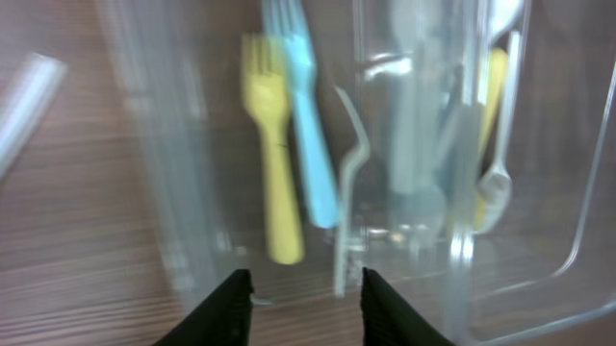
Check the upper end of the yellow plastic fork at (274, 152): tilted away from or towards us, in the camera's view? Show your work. Ends: upper (259, 34); lower (288, 264)
Axis, lower to upper (right, down, forward): (-0.08, -0.93, -0.36)
Result: towards
